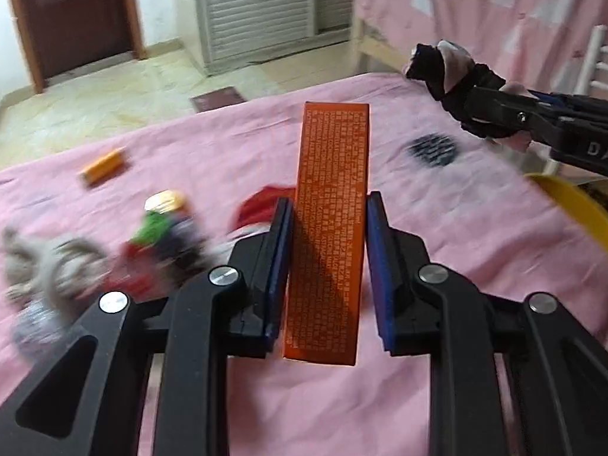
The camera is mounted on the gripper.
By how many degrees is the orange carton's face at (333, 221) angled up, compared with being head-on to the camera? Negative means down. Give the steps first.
Normal (right, down, forward): x=-0.17, y=-0.28, z=-0.94
Result: 17
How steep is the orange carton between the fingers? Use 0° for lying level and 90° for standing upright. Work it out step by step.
Ends: upper (341, 101); lower (315, 363)
Axis, lower to upper (right, down, forward): x=0.12, y=-0.96, z=0.27
Up: x=-0.03, y=-0.64, z=-0.76
Result: 24°.
